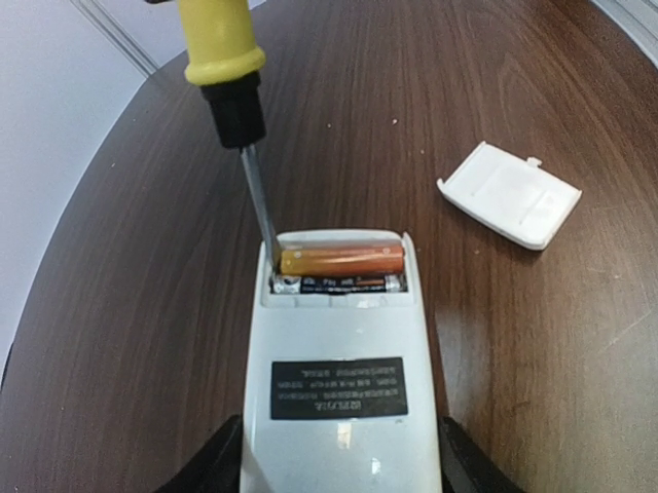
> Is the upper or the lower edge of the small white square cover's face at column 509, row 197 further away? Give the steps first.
Normal (right, down, forward): [-0.41, -0.50, -0.76]
Result: Upper.
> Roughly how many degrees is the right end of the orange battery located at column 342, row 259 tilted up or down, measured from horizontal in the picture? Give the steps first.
Ends: right column 403, row 259; left column 281, row 259
Result: 0 degrees.
